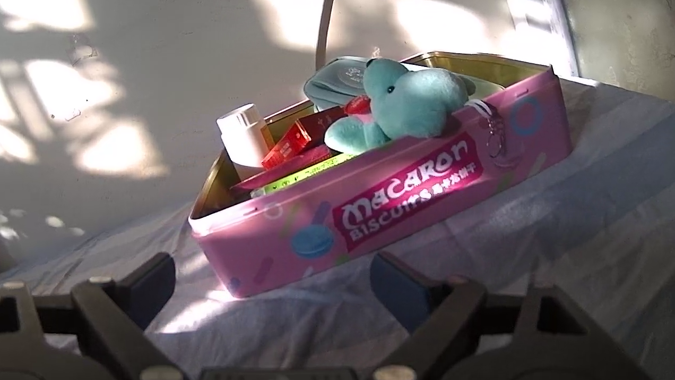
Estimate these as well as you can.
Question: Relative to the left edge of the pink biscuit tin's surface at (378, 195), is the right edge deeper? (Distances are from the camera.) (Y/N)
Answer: Y

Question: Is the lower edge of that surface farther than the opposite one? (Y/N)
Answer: Y

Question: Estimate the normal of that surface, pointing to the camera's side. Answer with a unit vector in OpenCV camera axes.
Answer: (0.13, 0.37, -0.92)

